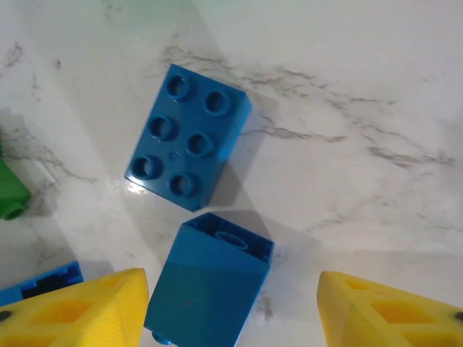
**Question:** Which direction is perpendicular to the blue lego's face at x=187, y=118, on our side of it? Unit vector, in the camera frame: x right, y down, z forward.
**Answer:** [-0.14, 0.00, -0.99]

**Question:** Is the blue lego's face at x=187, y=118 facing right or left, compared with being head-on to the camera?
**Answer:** Left

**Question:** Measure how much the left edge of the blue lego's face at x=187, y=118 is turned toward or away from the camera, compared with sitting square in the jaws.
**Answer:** Away from the camera by 7 deg

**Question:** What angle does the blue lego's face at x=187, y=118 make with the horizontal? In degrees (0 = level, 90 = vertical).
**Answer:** 3 deg

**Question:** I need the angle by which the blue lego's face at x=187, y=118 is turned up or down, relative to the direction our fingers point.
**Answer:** Up by 24 deg

